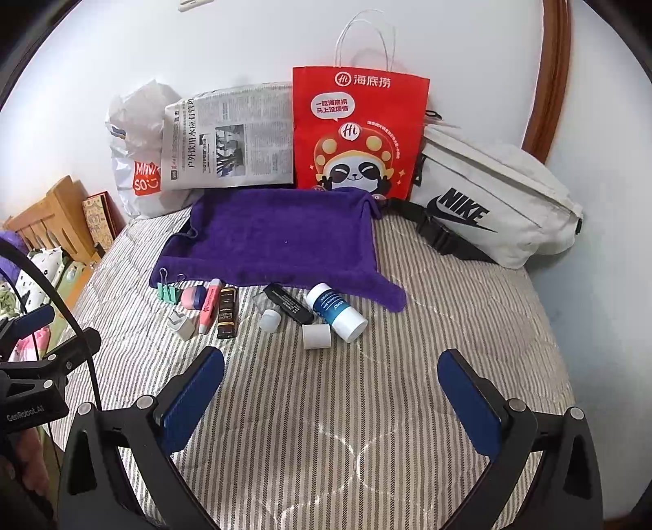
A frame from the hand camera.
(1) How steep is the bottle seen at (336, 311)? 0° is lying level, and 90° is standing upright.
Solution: 3°
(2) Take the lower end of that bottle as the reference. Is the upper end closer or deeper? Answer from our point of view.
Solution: deeper
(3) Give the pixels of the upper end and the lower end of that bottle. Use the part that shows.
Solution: (313, 287) and (359, 335)
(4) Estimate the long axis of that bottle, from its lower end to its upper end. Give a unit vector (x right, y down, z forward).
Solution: (-0.62, -0.60, 0.50)
